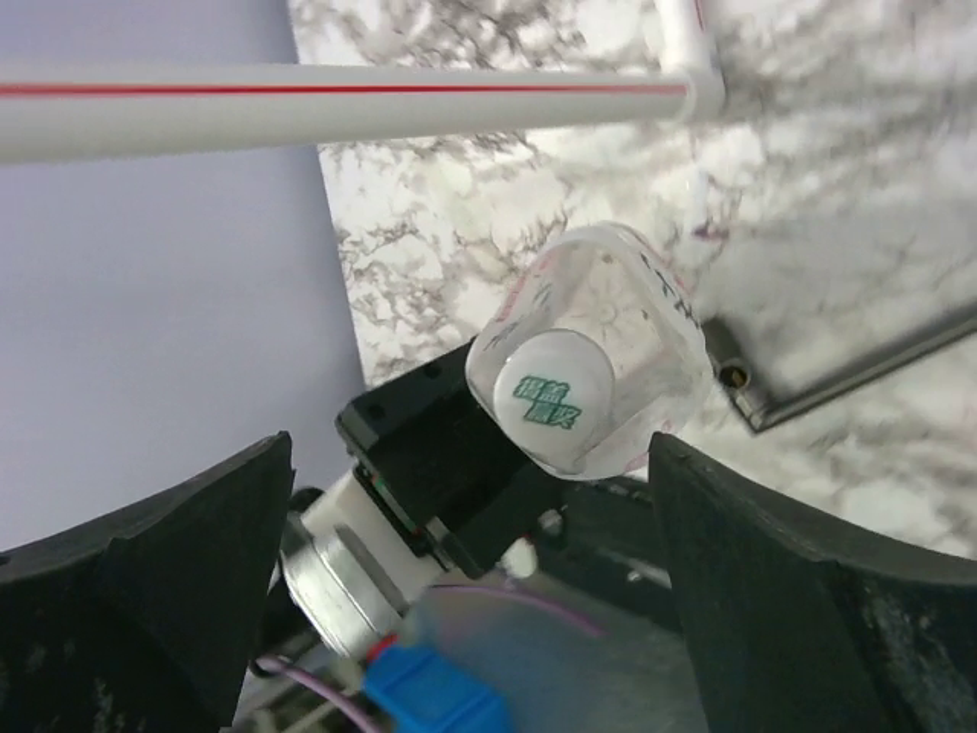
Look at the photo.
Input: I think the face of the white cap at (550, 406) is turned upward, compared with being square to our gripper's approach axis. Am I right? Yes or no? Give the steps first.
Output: Normal (right, down, forward): [-0.26, 0.19, -0.94]
Fingers: [0.00, -0.76, 0.65]
Result: yes
